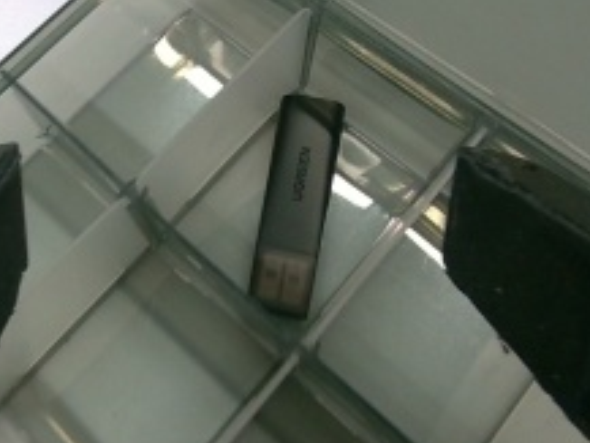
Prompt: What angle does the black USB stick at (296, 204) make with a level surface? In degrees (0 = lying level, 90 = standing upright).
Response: 2°

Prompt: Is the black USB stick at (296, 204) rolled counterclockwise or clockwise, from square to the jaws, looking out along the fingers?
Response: Clockwise

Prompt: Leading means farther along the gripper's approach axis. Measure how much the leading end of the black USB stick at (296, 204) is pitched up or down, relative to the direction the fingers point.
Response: 54° up

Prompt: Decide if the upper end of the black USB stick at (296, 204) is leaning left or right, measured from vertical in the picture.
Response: Right

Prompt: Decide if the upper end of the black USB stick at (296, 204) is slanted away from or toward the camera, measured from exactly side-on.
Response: Away from the camera

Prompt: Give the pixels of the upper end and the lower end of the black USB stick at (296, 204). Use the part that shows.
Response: (316, 99) and (275, 311)

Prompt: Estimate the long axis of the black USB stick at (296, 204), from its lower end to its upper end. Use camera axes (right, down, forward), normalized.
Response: x=0.19, y=-0.95, z=0.24

